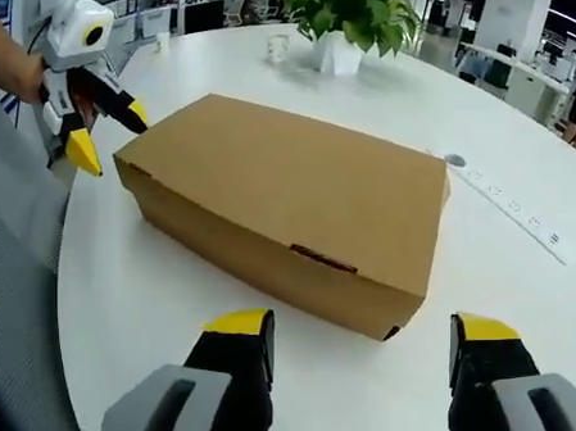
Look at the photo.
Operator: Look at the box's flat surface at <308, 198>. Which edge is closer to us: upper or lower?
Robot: The lower edge
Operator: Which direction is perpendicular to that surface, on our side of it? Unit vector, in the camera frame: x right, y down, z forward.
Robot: x=-0.02, y=-0.69, z=-0.73
